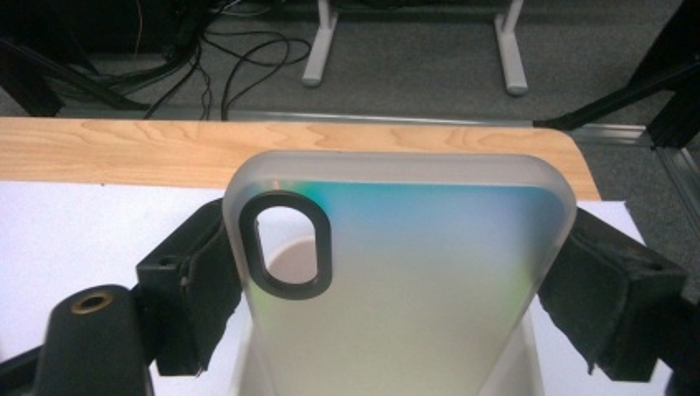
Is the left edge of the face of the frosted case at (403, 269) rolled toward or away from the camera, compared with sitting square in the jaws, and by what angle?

1 degree away from the camera

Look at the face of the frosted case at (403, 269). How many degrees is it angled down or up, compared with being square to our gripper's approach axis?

15 degrees down

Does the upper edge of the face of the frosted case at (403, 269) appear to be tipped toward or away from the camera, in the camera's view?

toward the camera

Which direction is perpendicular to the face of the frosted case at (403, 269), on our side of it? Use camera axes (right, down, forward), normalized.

[-0.02, 0.54, -0.84]

